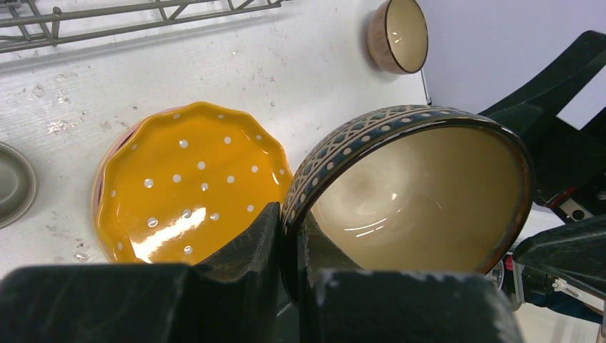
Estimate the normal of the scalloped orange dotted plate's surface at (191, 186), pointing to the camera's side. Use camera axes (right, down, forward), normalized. [0.58, 0.05, -0.81]
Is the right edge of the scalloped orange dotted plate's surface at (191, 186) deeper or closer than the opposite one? Deeper.
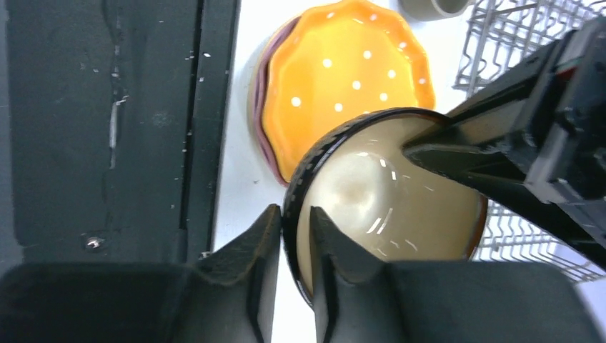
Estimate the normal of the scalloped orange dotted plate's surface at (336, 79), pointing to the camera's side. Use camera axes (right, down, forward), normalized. [0.44, 0.19, -0.88]
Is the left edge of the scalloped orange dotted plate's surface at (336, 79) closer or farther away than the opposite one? Closer.
